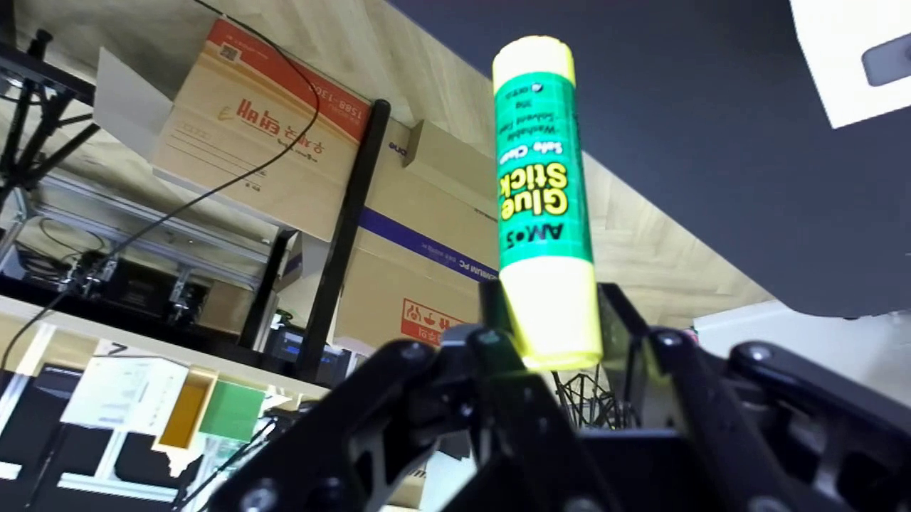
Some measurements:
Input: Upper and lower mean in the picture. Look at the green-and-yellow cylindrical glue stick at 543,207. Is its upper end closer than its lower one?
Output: no
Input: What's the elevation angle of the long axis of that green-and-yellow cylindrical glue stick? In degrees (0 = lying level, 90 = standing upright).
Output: 77 degrees
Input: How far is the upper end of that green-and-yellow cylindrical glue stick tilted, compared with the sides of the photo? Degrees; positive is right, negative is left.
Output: -6
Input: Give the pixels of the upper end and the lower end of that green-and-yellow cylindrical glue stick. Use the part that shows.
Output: 525,37 and 560,369
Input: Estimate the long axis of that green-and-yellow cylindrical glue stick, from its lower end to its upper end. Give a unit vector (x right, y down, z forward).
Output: x=-0.04, y=-0.93, z=0.35
